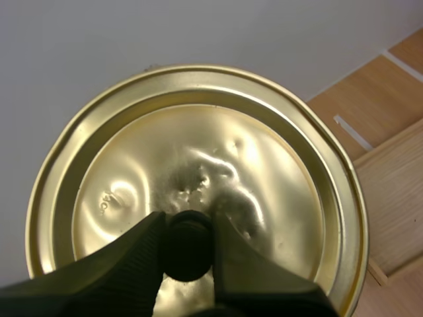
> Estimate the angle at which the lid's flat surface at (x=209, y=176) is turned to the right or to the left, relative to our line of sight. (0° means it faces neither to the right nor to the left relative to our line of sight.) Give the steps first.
Normal (right, down, forward): (-0.07, -0.01, -1.00)
Result: 5 deg left
